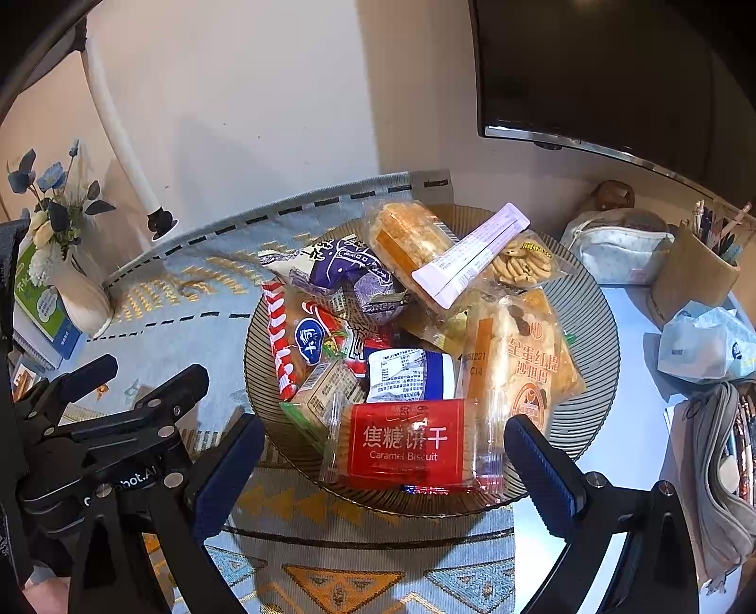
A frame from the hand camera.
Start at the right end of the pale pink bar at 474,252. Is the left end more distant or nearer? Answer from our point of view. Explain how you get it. Ends: left 427,295; right 520,210
Axis, right to left (right, down, forward): (-0.65, 0.53, -0.54)
Result: nearer
